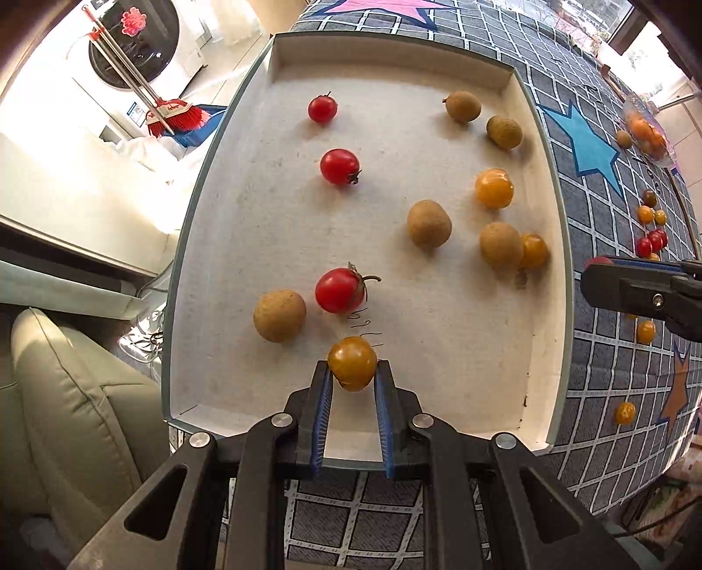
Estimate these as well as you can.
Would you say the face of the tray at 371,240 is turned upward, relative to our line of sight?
Yes.
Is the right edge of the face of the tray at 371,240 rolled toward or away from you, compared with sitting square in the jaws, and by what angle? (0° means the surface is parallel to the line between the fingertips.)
0 degrees.
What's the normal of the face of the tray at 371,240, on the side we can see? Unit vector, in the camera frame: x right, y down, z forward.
[0.00, -0.17, -0.99]
